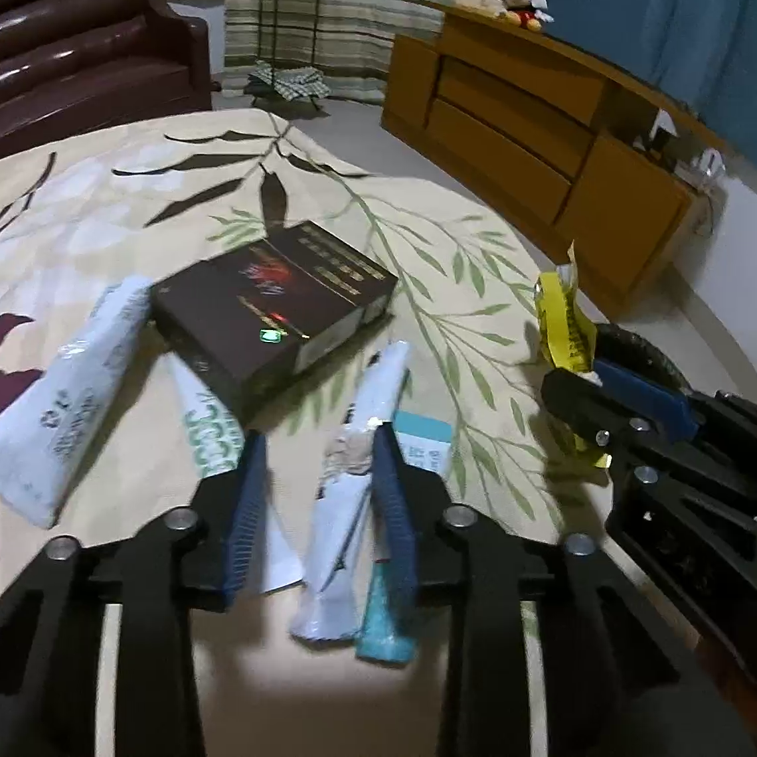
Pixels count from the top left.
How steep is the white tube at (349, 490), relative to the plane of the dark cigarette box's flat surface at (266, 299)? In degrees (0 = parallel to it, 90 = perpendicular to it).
4 deg
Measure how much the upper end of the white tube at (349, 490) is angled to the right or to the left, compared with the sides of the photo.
14 deg to the right
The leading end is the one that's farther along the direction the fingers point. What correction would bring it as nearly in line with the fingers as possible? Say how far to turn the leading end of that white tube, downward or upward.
Turn it 33 deg downward
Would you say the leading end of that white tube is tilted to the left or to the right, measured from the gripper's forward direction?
To the right
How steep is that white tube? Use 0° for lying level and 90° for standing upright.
3 deg
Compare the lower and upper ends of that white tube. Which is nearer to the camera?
The lower end
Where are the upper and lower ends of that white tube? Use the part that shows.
(384, 337) and (308, 640)
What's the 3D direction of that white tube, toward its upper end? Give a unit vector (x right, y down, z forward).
[0.16, -0.78, 0.61]
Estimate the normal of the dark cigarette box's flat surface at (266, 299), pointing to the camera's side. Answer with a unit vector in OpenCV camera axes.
[0.32, -0.60, -0.73]
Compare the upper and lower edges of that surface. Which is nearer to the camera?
The lower edge
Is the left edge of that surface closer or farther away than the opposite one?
Closer
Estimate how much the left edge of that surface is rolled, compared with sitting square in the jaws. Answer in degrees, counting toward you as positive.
12
